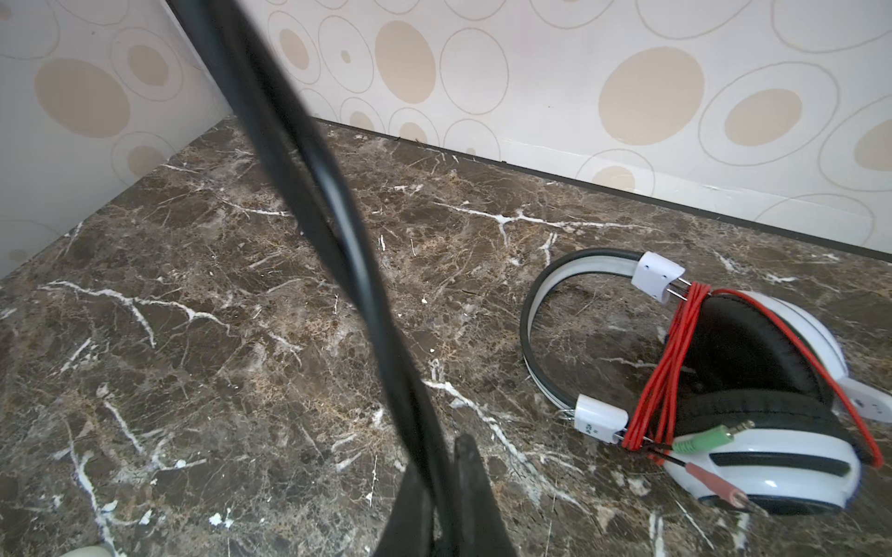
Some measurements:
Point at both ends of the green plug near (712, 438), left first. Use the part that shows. (674, 452) and (754, 423)
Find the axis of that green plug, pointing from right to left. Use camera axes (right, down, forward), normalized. x=-0.43, y=0.63, z=0.64
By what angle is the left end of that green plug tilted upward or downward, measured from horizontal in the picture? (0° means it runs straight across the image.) Down by 20 deg
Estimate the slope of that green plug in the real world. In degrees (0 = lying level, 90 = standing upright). 58 deg
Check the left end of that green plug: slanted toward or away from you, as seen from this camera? Away
